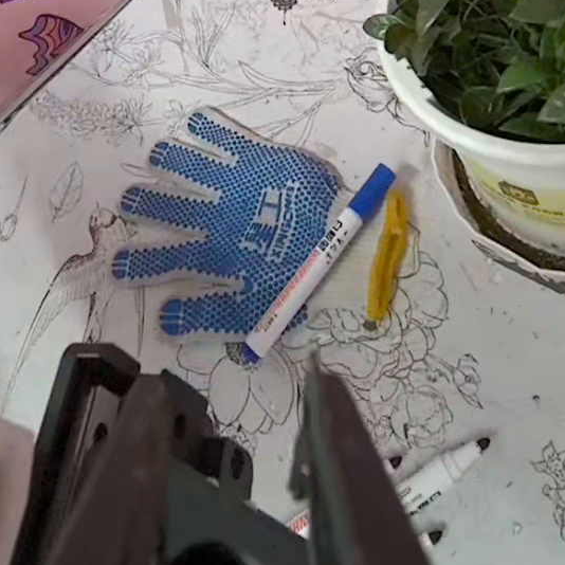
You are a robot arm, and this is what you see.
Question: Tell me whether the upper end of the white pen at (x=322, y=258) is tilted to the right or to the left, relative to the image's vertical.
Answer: right

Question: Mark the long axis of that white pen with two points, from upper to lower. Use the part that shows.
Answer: (x=389, y=168) and (x=251, y=352)

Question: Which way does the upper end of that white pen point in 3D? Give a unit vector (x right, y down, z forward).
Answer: x=0.65, y=-0.76, z=-0.02

